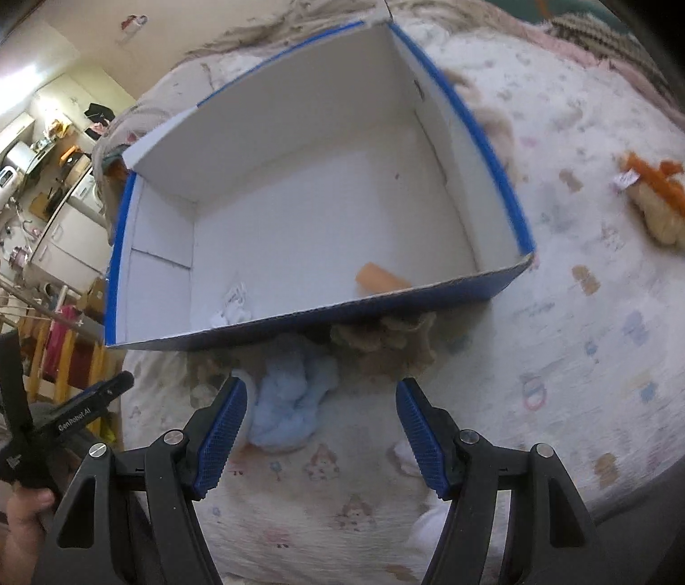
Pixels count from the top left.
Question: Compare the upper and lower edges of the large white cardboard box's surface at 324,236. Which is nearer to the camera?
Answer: The lower edge.

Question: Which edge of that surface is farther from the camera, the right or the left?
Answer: The left edge.

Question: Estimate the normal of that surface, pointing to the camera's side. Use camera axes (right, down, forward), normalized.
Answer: [-0.35, -0.21, -0.91]

